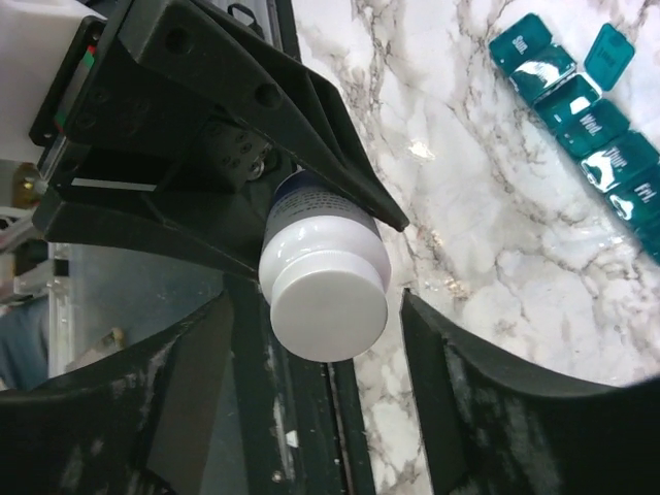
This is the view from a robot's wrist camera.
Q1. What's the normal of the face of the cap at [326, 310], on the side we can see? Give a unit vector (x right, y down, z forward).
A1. (-0.01, 0.40, -0.91)

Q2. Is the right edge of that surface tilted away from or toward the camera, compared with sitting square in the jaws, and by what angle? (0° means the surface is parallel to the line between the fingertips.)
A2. 0°

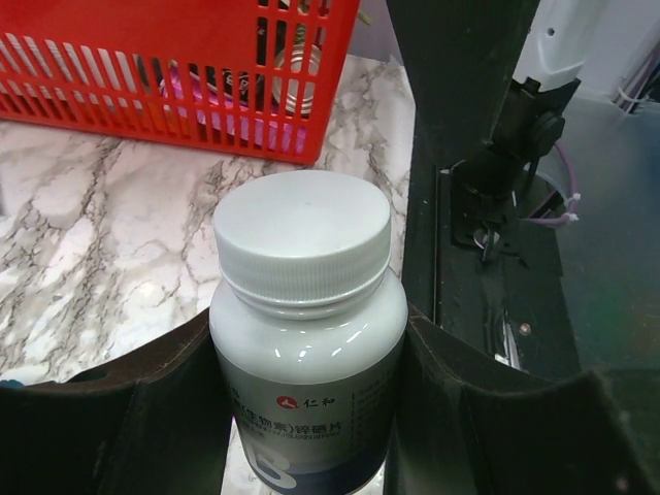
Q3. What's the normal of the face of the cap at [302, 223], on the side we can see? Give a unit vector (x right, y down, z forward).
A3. (-0.02, -0.81, -0.59)

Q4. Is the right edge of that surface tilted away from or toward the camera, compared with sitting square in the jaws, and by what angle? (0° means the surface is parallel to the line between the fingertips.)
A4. toward by 1°

